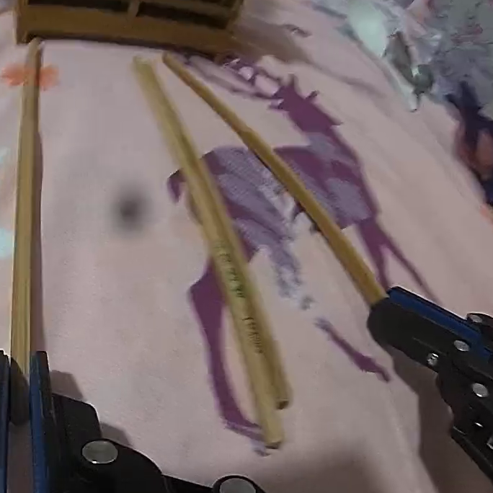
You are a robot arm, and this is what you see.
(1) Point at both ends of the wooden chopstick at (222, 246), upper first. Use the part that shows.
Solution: (136, 58) and (282, 444)
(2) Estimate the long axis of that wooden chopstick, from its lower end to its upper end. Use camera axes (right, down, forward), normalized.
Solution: x=-0.35, y=-0.82, z=0.46
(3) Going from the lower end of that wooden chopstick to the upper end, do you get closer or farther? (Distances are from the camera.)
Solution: farther
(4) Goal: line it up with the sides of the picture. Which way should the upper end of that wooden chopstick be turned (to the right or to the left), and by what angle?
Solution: turn it 21 degrees right
